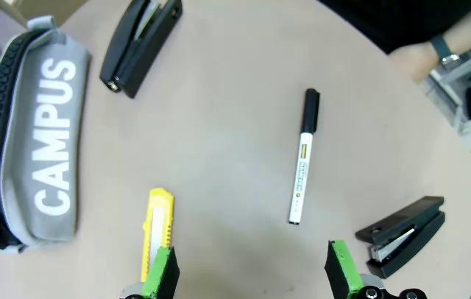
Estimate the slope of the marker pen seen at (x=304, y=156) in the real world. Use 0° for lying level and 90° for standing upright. 3 deg
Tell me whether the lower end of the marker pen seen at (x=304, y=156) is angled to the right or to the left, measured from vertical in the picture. Left
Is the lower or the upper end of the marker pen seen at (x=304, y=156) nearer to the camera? Lower
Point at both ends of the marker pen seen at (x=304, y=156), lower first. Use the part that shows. (x=293, y=224) and (x=313, y=88)
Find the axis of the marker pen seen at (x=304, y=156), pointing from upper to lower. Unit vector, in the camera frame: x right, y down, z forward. (-0.18, 0.97, -0.17)
